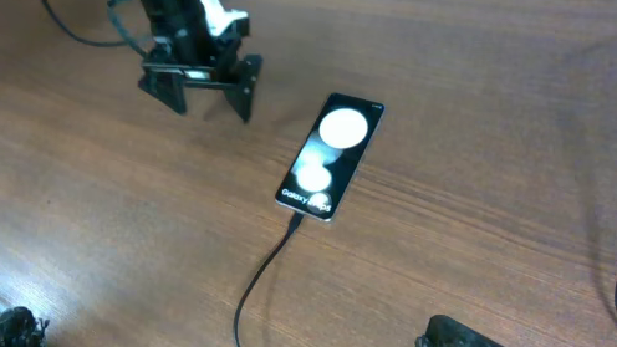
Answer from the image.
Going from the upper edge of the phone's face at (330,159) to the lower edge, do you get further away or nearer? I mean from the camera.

Nearer

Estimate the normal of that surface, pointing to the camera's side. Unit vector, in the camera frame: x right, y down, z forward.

x=-0.10, y=-0.49, z=-0.86

